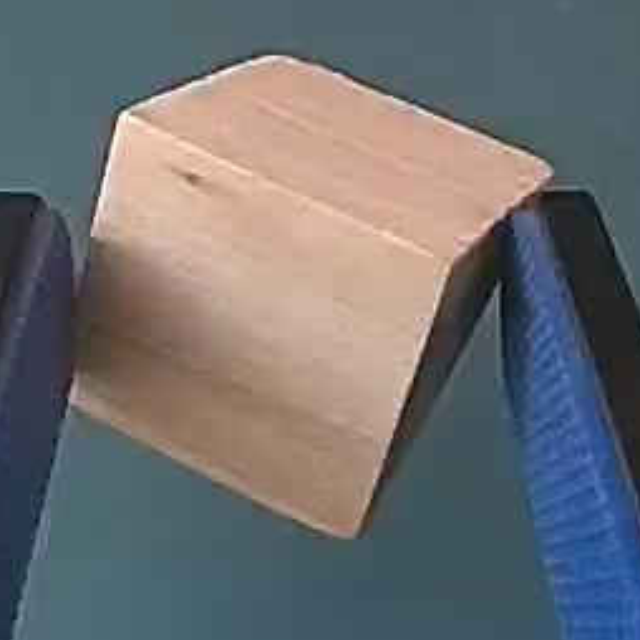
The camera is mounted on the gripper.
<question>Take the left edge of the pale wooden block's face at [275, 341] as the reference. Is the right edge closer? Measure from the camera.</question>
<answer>Yes</answer>
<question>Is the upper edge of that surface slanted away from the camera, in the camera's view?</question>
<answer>No</answer>
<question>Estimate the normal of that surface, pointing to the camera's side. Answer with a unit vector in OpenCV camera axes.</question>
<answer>[-0.38, 0.48, -0.79]</answer>
